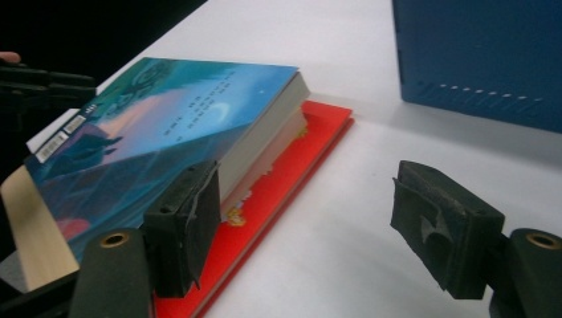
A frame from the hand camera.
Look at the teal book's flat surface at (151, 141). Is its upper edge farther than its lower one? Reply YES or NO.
YES
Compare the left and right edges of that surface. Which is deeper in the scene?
left
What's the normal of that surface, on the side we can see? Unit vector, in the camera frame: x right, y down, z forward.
x=-0.38, y=-0.59, z=-0.71
